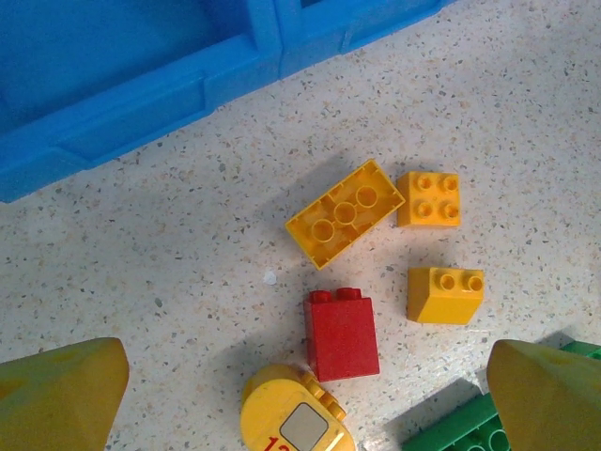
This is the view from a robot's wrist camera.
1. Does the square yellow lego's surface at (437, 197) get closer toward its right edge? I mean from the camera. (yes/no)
No.
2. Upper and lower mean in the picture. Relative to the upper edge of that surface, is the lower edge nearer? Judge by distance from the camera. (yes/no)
Yes.
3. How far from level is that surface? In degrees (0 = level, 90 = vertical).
1 degree.
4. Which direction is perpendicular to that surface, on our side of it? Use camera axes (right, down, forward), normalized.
(0.11, -0.15, -0.98)
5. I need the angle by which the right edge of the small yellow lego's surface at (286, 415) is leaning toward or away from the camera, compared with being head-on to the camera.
5 degrees away.
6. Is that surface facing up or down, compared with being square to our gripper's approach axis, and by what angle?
36 degrees up.
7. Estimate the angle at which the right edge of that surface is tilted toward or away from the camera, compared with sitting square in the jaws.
8 degrees away.
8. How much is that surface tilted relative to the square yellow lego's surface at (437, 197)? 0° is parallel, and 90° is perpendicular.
0 degrees.
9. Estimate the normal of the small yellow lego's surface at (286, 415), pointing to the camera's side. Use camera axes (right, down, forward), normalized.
(0.11, -0.15, -0.98)
